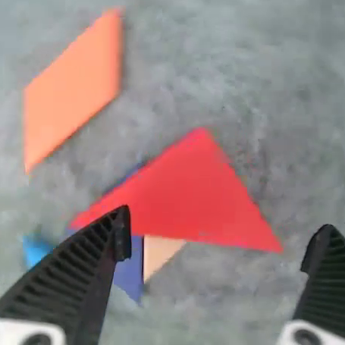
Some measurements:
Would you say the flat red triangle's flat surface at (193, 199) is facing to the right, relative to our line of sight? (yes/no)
yes
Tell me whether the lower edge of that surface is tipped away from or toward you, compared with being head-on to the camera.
away
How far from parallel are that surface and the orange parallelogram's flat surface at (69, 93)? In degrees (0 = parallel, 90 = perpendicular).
4 deg
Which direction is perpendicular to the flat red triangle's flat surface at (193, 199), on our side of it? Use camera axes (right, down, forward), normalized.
(0.17, 0.13, -0.98)
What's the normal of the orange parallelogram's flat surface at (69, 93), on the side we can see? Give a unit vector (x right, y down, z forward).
(0.12, 0.18, -0.98)
